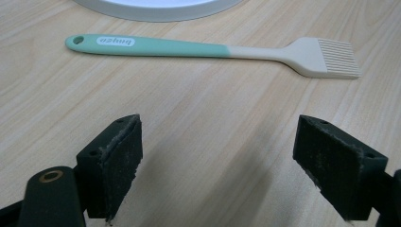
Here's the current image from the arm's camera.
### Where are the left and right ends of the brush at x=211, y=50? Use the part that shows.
x=65, y=42 and x=364, y=61

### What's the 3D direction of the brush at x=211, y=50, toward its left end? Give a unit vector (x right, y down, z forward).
(-1.00, -0.04, -0.07)

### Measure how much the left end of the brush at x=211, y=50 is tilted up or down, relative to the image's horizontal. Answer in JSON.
{"direction": "up", "degrees": 4}

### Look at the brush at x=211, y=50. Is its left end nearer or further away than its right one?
nearer

